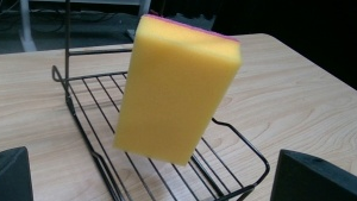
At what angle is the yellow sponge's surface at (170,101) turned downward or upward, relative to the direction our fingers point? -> 27° downward
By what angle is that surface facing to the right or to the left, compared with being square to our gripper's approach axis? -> 9° to the left
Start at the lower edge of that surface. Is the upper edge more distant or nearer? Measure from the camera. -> nearer
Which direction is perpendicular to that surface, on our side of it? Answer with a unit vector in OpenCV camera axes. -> x=0.01, y=0.58, z=-0.81
